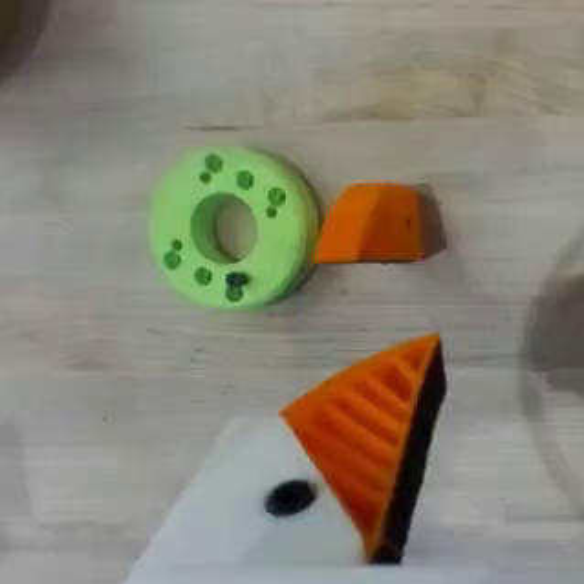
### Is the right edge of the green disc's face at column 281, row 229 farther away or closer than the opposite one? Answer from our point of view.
Closer.

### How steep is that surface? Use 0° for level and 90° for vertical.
0 degrees.

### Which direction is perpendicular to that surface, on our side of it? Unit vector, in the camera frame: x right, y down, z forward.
(-0.48, 0.05, -0.88)

